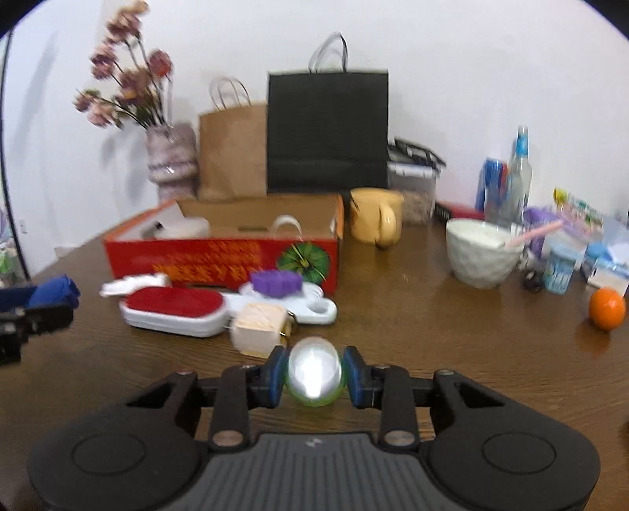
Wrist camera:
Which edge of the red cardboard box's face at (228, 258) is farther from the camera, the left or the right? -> Left
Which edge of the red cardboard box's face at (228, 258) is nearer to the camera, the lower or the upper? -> Upper
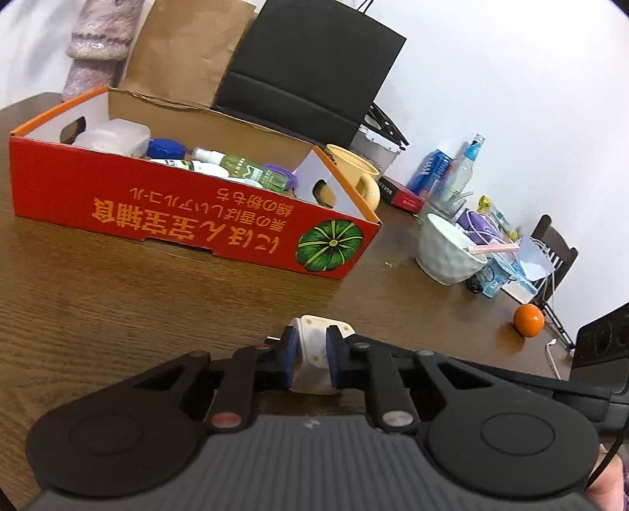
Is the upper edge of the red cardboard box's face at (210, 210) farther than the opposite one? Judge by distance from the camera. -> No
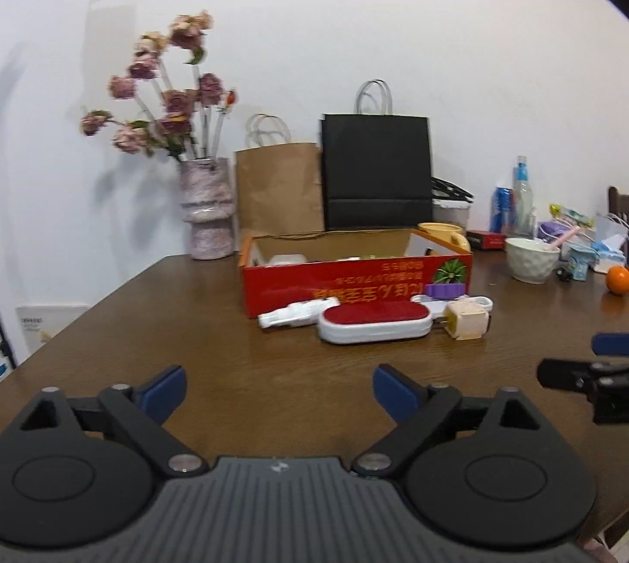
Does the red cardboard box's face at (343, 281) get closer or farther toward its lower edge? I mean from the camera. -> Farther
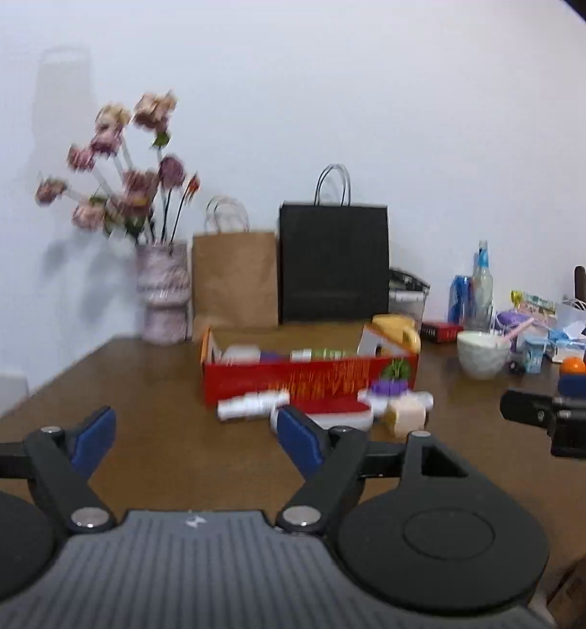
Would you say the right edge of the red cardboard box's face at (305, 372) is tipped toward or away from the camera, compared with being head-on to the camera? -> Away
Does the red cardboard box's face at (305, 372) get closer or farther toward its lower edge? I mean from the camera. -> Farther
